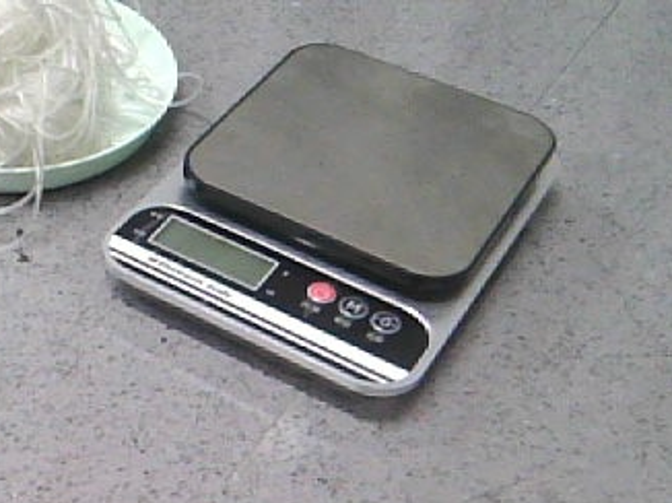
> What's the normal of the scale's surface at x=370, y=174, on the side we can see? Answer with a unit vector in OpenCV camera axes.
(0.23, -0.75, -0.62)
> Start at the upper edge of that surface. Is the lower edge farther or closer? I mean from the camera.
closer
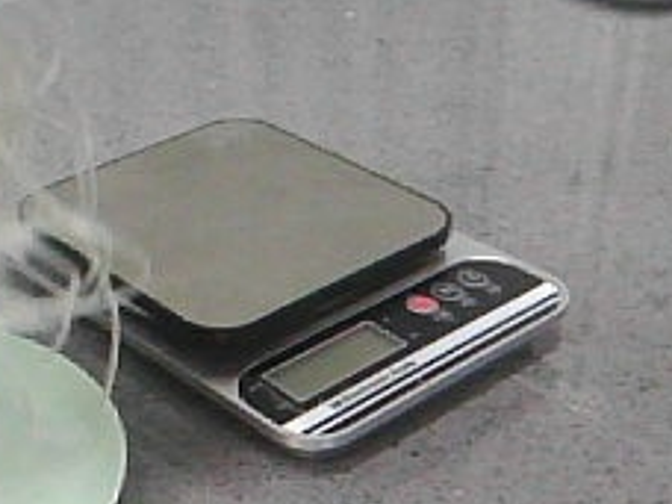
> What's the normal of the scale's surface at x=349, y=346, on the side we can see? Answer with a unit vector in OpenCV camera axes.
(0.09, -0.83, -0.56)
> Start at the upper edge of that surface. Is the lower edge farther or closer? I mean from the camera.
closer
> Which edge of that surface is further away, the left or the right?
right
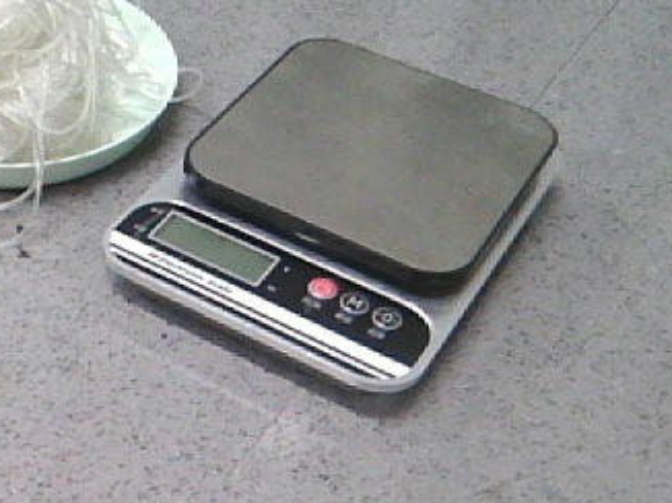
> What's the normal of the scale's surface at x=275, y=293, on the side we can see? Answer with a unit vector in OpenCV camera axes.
(0.18, -0.69, -0.70)
